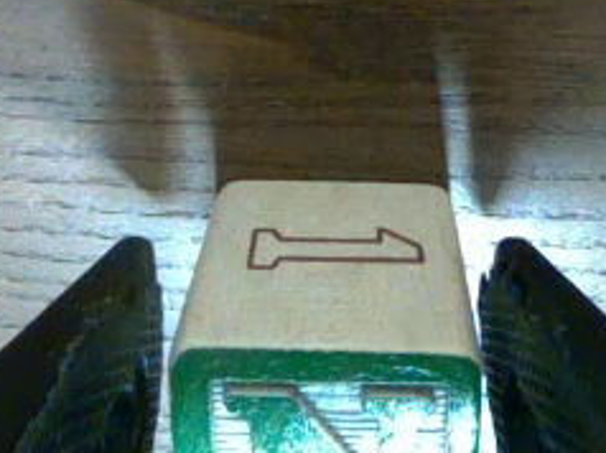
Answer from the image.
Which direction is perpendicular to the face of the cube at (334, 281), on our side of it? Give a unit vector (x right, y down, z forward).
x=-0.01, y=-0.79, z=-0.61
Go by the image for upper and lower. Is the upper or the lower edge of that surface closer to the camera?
lower
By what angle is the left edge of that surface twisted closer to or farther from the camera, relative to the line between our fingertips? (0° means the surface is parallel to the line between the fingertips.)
farther by 1 degree
